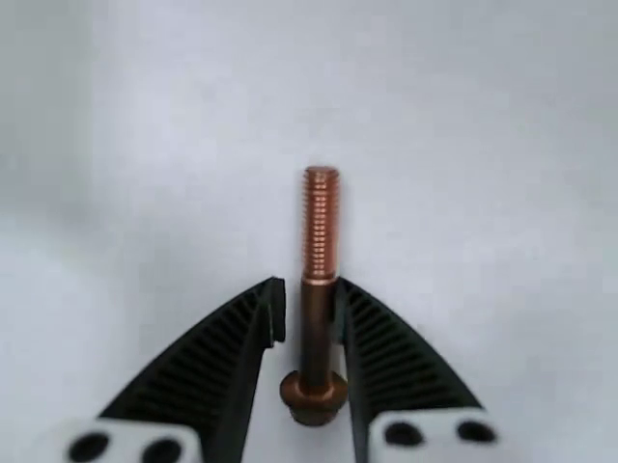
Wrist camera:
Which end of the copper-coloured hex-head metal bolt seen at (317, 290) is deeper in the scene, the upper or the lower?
The lower end
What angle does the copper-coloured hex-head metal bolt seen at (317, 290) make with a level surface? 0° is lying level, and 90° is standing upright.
8 deg
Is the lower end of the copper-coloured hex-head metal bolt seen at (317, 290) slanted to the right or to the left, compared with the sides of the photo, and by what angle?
2 deg to the left
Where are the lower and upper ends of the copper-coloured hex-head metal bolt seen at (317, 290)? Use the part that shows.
(312, 425) and (322, 167)
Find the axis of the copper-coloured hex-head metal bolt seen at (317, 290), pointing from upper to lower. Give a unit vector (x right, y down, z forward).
x=-0.03, y=0.97, z=0.23
